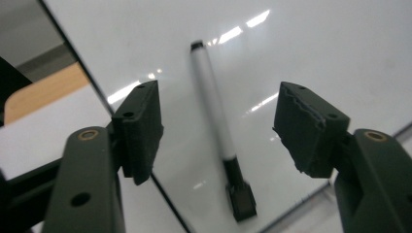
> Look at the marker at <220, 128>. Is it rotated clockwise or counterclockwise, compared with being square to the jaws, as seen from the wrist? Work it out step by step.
Ends: upper <193, 42>; lower <247, 219>
Axis, lower to upper (right, down, forward): [-0.29, -0.95, -0.06]
Fingers: [0.00, -0.30, 0.95]
Result: Counterclockwise.
